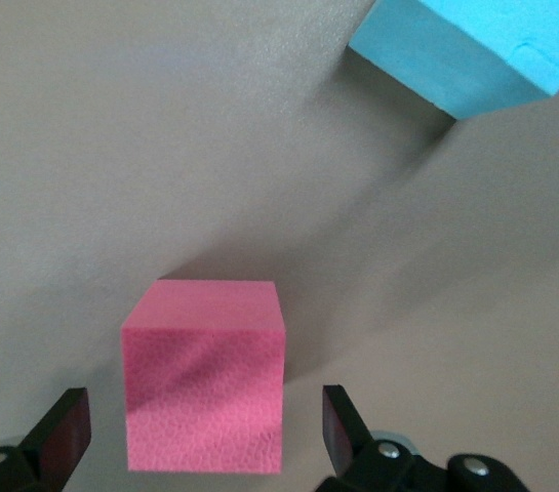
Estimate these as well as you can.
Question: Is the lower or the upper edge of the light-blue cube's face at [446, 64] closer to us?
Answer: the upper edge

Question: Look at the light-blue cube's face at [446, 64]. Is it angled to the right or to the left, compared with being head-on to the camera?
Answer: to the left

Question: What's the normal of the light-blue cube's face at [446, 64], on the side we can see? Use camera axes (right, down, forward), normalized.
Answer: [-0.54, 0.83, 0.09]

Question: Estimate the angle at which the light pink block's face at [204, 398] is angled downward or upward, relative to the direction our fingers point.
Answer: downward by 5 deg

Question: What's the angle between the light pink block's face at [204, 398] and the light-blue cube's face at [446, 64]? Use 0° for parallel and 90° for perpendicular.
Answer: 88 deg

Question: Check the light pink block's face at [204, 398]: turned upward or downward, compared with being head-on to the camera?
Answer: downward

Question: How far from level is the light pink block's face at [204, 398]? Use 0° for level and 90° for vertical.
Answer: 1 deg

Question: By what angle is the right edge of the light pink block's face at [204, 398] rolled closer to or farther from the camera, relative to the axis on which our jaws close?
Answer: closer to the camera by 2 deg

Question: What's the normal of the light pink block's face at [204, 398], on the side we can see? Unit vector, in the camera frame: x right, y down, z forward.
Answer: [0.08, 0.19, -0.98]

